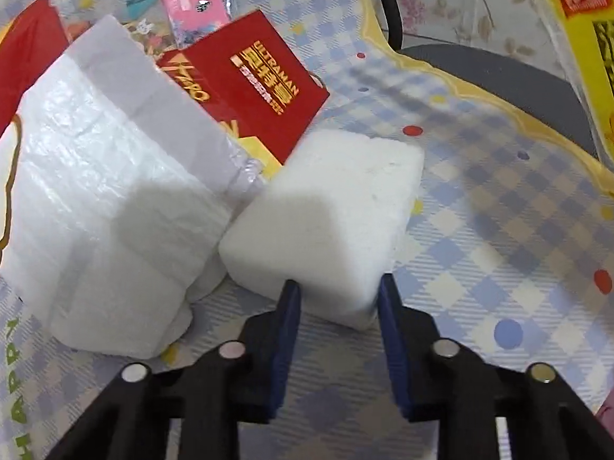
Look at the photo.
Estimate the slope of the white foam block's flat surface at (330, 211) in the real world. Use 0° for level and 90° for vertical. 2 deg
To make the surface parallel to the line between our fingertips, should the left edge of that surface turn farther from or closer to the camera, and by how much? turn it 2 deg closer to the camera
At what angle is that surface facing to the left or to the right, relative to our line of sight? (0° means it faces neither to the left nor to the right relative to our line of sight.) 3 deg left
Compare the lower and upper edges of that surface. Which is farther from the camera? upper
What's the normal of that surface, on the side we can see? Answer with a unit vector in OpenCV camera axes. x=-0.10, y=-0.63, z=-0.77
